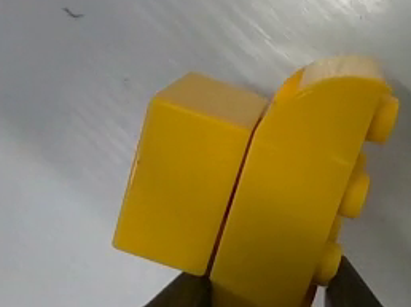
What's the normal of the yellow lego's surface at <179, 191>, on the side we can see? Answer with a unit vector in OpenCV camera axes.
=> [-0.15, 0.23, -0.96]
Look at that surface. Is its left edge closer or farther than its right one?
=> farther
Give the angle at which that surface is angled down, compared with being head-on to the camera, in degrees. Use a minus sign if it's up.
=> 17
